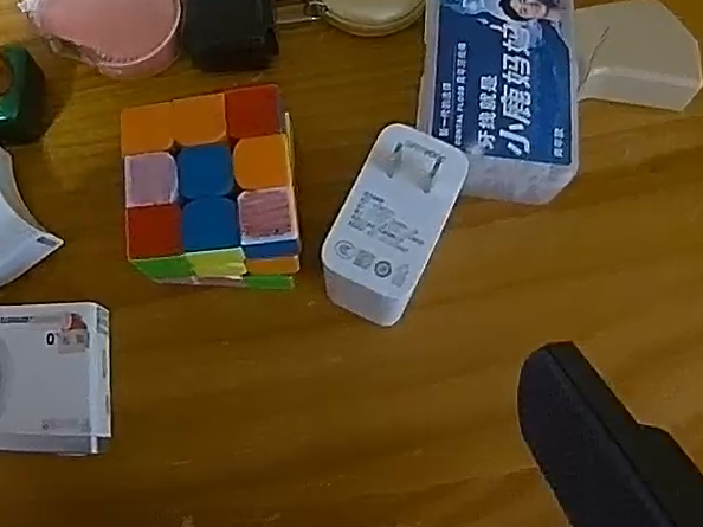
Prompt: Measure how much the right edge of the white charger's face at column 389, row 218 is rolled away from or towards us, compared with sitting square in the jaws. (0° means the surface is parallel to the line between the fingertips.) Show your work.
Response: Normal (right, down, forward): x=0.03, y=-0.23, z=-0.97
Line between the fingertips: x=0.99, y=-0.01, z=0.17
Result: 7 degrees towards us

